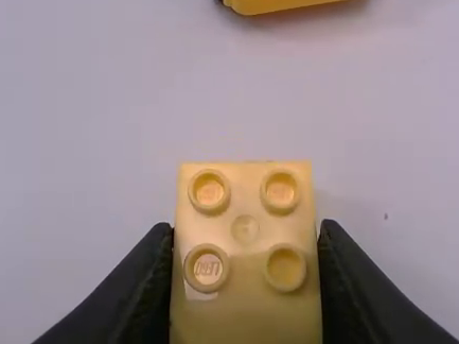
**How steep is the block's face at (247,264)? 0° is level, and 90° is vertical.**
1°

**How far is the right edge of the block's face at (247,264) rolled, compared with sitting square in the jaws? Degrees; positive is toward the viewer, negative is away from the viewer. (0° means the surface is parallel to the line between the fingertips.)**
-2

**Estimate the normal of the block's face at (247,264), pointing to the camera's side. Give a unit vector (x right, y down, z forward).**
[-0.01, -0.30, -0.95]

